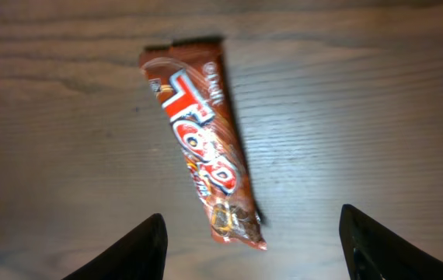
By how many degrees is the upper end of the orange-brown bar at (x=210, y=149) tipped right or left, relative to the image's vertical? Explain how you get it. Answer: Ends: upper (x=175, y=40); lower (x=246, y=257)
Result: 18 deg left.
